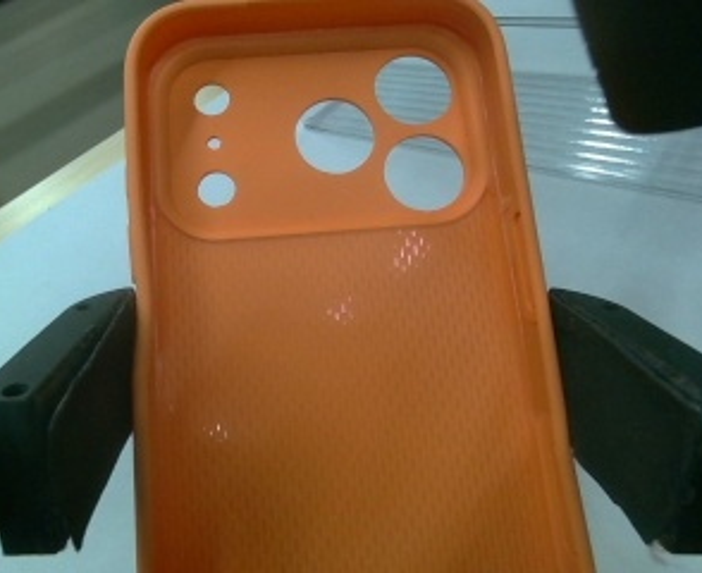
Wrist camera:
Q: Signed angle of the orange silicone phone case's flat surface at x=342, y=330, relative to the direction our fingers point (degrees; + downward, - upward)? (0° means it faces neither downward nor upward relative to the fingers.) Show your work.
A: Normal (right, down, forward): [0.12, -0.19, -0.97]
Fingers: [-0.11, -0.30, 0.95]
Result: -29
